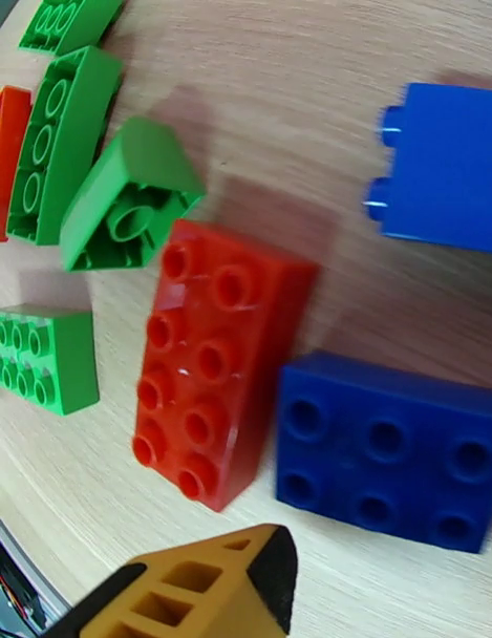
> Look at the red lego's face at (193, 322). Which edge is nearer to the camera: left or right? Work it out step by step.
Normal (right, down, forward): [-0.49, 0.10, -0.86]
Result: Right
